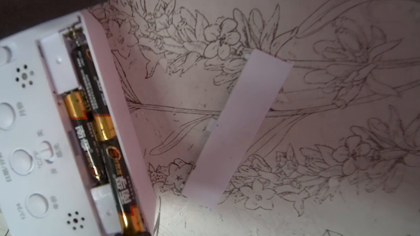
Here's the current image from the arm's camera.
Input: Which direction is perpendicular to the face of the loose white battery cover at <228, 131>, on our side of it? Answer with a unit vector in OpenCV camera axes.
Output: (0.21, 0.11, -0.97)
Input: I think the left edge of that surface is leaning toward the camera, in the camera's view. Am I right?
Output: Yes
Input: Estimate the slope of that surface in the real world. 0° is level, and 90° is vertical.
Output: 1 degree
